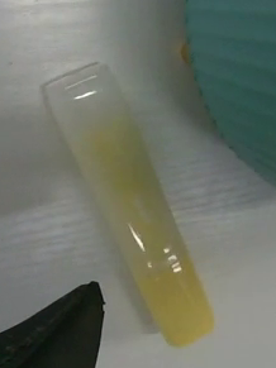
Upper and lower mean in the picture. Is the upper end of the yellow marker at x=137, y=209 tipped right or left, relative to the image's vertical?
left
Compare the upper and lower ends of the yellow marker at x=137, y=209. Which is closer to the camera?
the upper end
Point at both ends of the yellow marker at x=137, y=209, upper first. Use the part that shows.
x=76, y=70 and x=195, y=340
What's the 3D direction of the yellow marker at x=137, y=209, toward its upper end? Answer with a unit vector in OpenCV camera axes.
x=-0.36, y=-0.86, z=-0.35
